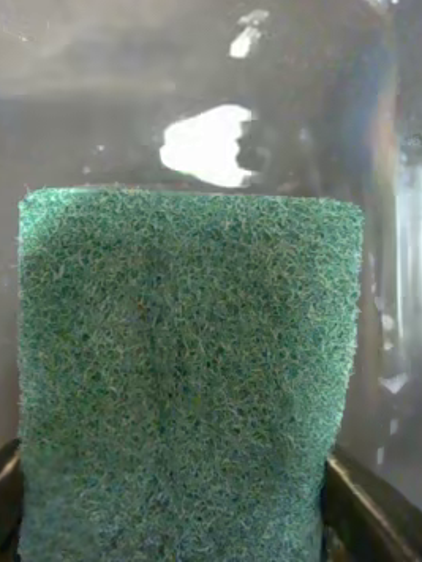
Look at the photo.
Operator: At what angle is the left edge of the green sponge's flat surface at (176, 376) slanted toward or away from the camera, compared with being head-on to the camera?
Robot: 0 degrees
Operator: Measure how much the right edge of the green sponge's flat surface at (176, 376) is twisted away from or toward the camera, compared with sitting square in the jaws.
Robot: 0 degrees
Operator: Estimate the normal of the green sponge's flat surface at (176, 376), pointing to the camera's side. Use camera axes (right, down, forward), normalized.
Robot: (0.07, 0.07, -1.00)
